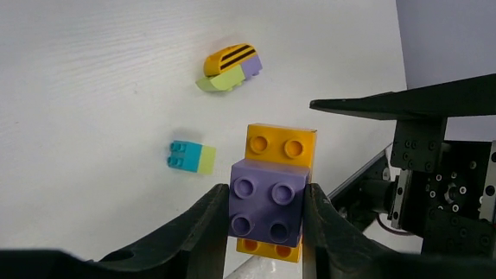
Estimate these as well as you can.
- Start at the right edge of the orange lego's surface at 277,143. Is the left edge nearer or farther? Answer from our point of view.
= Farther
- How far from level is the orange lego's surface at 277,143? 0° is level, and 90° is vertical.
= 54°
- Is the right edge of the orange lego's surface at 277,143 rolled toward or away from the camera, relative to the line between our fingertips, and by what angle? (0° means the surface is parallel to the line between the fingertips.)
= 10° toward the camera
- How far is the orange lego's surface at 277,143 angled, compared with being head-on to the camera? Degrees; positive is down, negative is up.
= -3
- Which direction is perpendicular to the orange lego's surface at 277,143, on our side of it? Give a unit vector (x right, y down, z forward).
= [-0.25, -0.06, -0.97]
